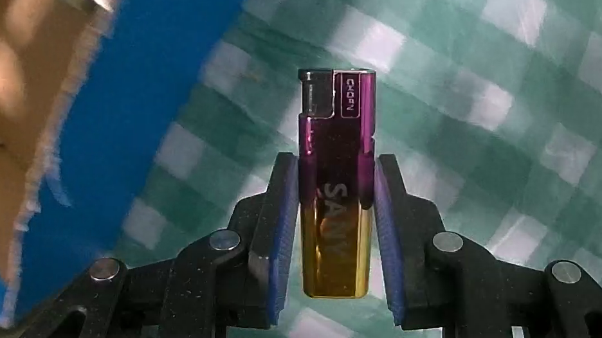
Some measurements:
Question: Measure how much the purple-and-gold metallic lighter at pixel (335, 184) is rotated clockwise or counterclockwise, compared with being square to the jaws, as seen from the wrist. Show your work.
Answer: Ends: upper (335, 68); lower (335, 299)
Axis, lower to upper (right, down, forward): (-0.01, -0.97, -0.23)
Fingers: (0.08, -0.49, 0.87)
Result: 0°

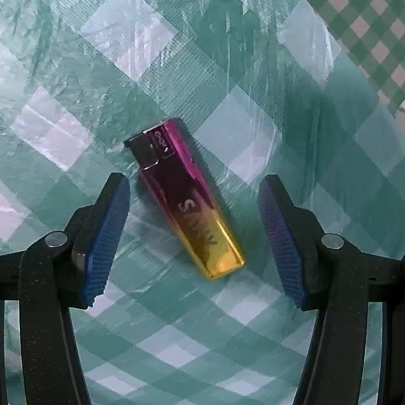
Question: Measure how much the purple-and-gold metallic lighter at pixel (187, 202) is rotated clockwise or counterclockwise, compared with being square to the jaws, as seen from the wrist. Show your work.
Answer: Ends: upper (149, 128); lower (227, 274)
Axis, lower to upper (right, down, forward): (-0.42, -0.83, -0.36)
Fingers: (-0.03, -0.55, 0.84)
Result: Counterclockwise by 26°

